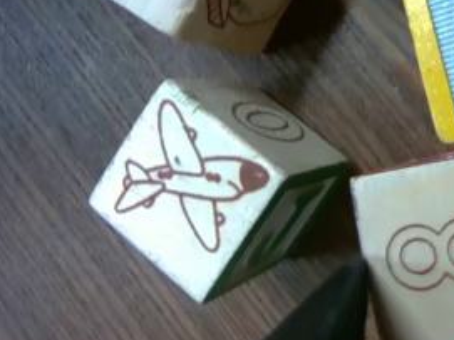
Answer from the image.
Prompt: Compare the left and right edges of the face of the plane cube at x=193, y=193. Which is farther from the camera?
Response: Left.

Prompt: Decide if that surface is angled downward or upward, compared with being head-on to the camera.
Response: Down.

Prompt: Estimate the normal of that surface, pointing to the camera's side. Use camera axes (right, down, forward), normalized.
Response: [-0.56, 0.10, -0.82]

